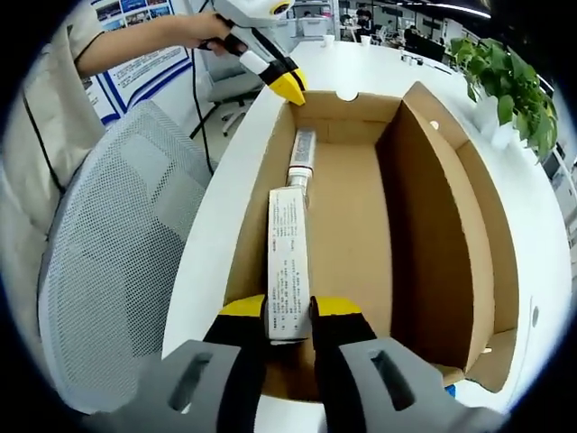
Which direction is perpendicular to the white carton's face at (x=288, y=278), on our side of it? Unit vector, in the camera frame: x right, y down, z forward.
(-0.11, -0.55, -0.83)
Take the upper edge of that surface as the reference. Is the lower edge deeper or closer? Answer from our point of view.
closer
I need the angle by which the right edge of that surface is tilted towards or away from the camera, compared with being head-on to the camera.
towards the camera by 7°
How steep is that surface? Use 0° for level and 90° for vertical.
4°
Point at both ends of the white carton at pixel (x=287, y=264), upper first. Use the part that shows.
(x=285, y=187) and (x=289, y=340)
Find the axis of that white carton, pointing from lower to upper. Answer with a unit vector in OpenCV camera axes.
(-0.02, -0.84, 0.55)
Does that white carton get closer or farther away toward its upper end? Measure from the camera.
farther away
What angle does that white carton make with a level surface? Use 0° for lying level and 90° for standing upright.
3°
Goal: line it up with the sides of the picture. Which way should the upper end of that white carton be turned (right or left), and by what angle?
turn it right by 1°
